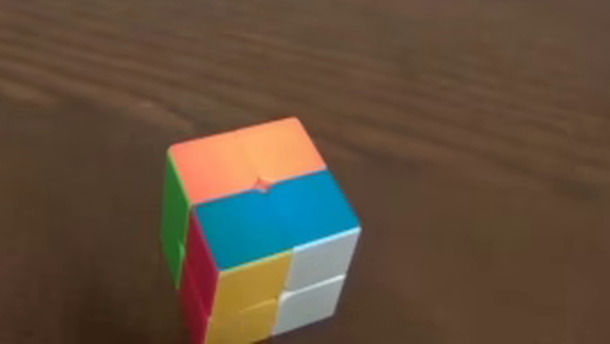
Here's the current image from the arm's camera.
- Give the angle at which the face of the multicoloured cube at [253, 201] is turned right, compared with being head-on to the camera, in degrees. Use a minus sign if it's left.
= 8
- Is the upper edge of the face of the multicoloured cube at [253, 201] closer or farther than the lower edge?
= Farther.
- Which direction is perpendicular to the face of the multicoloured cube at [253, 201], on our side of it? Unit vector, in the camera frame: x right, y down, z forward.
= [0.16, -0.63, -0.76]
